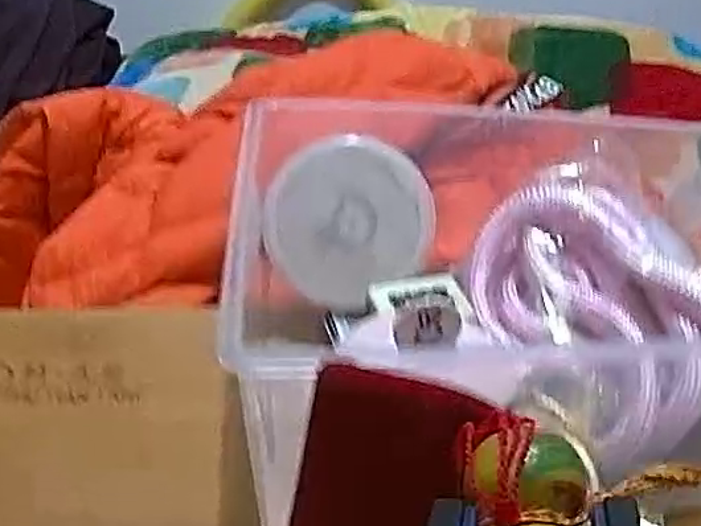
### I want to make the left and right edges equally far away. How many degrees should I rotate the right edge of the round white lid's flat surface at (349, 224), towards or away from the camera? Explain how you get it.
Normal (right, down, forward): [0.07, 0.08, -0.99]
Result: turn it towards the camera by 4°

